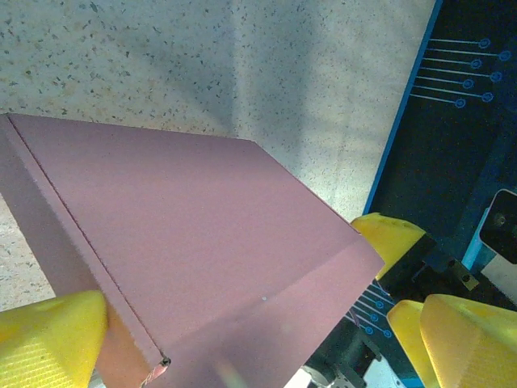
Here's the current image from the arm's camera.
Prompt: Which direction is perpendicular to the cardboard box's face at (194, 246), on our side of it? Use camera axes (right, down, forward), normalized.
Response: (0.46, -0.78, -0.42)

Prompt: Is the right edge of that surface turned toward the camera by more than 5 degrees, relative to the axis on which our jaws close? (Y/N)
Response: N

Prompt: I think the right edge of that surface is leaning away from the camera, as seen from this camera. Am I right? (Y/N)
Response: Y

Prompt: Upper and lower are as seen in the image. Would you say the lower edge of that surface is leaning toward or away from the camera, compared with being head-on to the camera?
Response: toward

